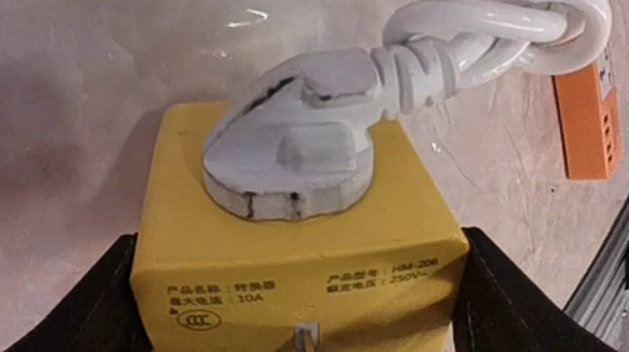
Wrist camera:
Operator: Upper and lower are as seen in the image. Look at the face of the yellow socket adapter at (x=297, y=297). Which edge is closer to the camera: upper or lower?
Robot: upper
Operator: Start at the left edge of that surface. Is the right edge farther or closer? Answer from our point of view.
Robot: farther
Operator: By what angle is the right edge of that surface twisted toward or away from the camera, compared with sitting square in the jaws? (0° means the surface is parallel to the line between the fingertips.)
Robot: away by 7 deg
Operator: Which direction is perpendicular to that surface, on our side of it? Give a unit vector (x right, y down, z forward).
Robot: x=0.15, y=0.51, z=-0.85
